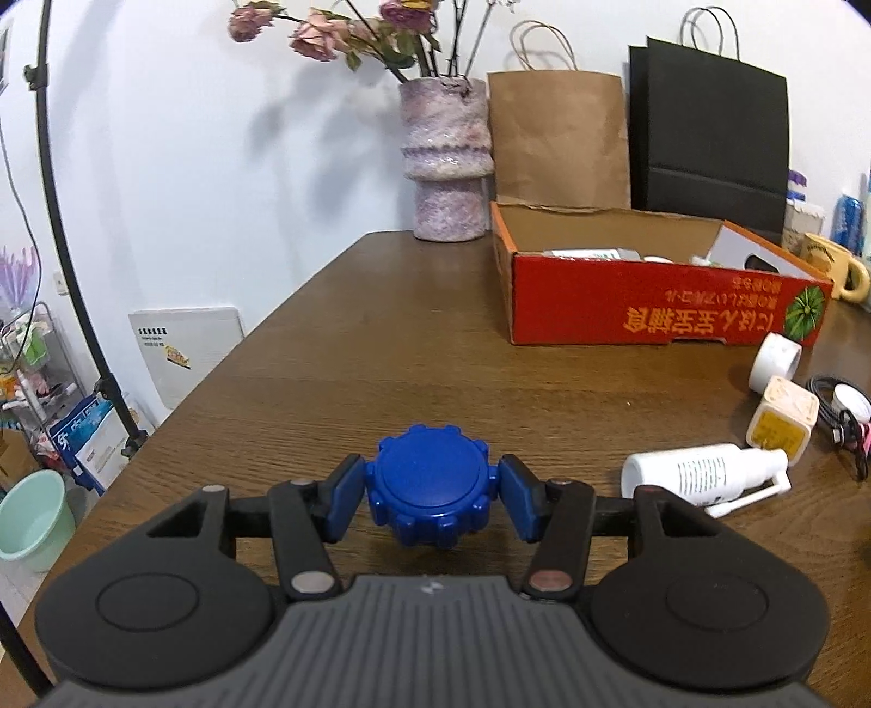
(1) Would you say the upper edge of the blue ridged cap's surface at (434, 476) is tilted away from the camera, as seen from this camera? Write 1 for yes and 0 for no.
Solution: 1
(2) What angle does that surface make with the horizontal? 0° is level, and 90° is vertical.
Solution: 6 degrees
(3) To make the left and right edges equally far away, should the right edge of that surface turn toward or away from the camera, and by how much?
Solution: turn it away from the camera by 4 degrees
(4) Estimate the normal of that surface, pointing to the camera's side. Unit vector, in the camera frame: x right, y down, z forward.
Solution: [-0.06, -0.81, -0.59]
